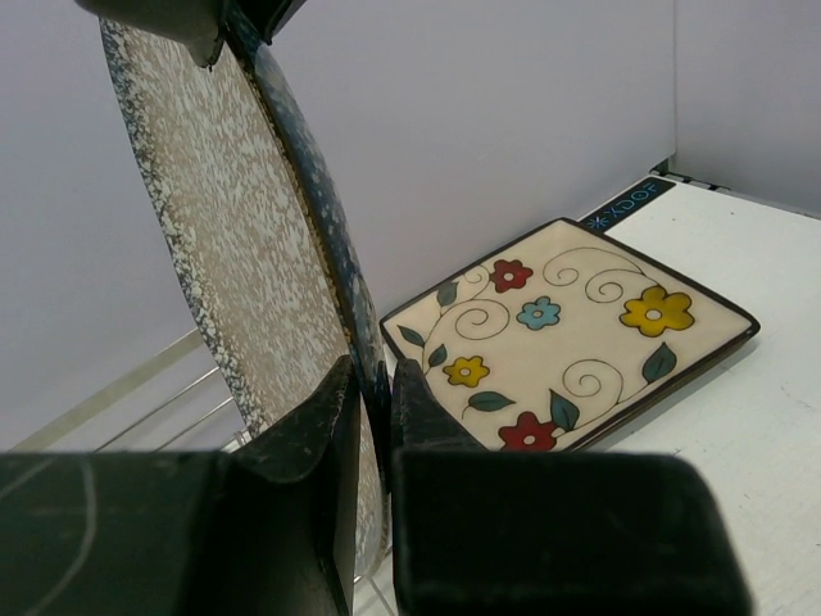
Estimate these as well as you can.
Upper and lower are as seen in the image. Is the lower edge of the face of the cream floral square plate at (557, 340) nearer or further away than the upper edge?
nearer

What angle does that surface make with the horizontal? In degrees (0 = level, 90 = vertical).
4 degrees

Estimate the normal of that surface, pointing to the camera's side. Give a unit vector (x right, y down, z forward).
(-0.33, -0.72, -0.61)

